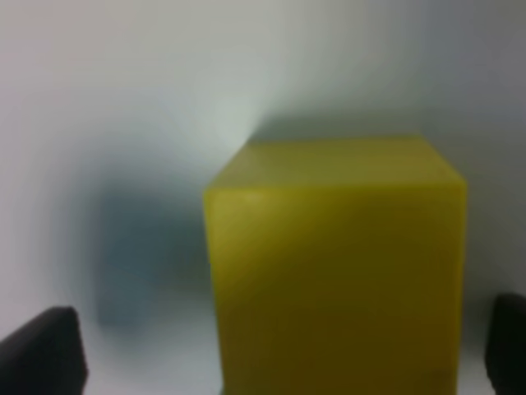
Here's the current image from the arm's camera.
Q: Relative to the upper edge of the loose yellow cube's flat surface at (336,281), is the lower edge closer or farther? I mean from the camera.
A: farther
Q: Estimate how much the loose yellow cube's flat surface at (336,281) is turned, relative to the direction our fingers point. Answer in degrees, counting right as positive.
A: -8
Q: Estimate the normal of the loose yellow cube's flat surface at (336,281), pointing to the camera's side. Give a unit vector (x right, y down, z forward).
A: (-0.12, 0.26, -0.96)
